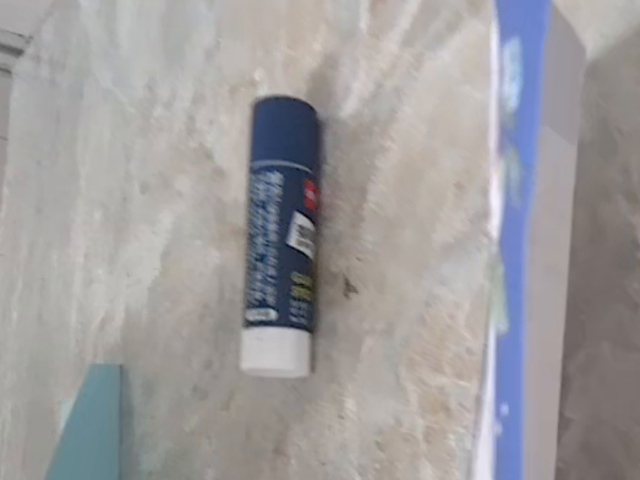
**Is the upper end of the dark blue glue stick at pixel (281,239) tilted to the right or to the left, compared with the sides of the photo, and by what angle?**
Right by 1°

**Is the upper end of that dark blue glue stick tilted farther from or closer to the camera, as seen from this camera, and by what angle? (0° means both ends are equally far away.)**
Farther by 16°

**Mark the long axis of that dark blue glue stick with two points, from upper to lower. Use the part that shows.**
(283,96) and (279,377)

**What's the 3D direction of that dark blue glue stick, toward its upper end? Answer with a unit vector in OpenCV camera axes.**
x=0.02, y=-0.96, z=0.26

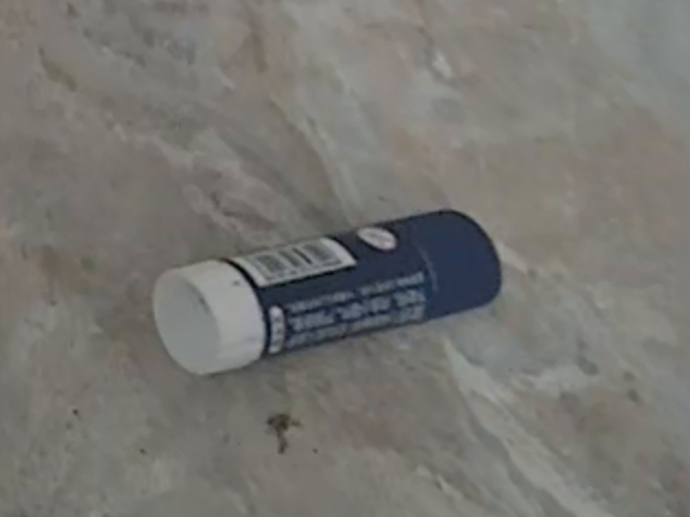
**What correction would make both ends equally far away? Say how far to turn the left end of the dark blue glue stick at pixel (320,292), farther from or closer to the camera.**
Turn it farther from the camera by 40°

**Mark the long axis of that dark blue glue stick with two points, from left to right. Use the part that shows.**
(157,331) and (495,251)

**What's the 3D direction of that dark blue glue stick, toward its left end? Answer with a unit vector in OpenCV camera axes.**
x=-0.72, y=0.23, z=-0.65

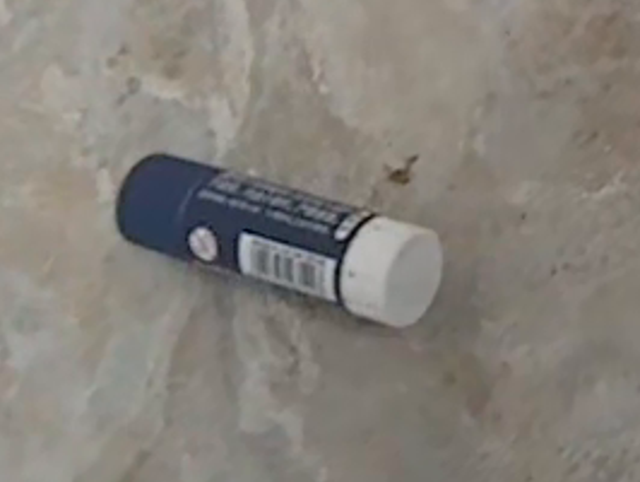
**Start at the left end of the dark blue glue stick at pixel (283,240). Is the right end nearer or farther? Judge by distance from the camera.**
Nearer

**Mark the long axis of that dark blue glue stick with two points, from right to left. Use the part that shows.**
(437,288) and (122,188)

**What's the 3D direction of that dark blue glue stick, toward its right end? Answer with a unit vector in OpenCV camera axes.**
x=0.76, y=0.26, z=-0.59

